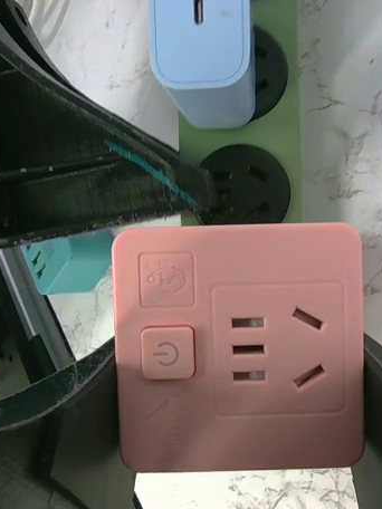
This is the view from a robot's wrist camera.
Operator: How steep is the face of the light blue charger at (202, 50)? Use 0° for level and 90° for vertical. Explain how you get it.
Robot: Normal (right, down, forward): (-0.16, 0.03, -0.99)
Up: (-0.71, 0.01, -0.71)
Result: 36 degrees
